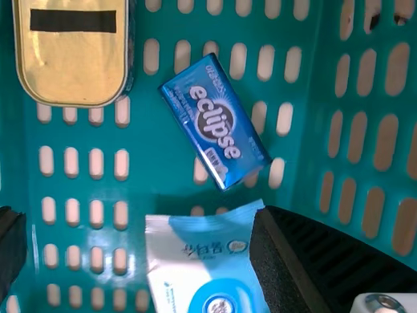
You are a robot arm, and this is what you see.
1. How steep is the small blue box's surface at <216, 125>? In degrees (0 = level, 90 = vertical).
2 deg
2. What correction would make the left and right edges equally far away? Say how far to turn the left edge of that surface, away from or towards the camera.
turn it away from the camera by 8 deg
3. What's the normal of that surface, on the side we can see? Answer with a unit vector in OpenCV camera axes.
(0.11, 0.16, -0.98)
